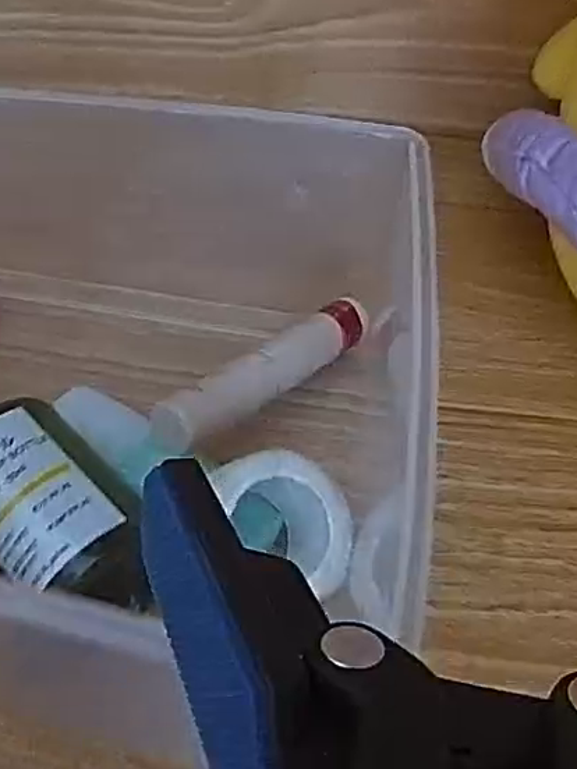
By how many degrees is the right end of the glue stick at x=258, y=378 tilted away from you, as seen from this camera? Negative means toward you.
42

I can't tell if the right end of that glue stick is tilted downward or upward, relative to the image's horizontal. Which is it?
up

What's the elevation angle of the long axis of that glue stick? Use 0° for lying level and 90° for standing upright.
10°

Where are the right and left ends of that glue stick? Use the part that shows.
x=362, y=312 and x=153, y=441

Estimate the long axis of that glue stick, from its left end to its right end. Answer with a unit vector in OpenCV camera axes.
x=0.62, y=-0.39, z=0.68

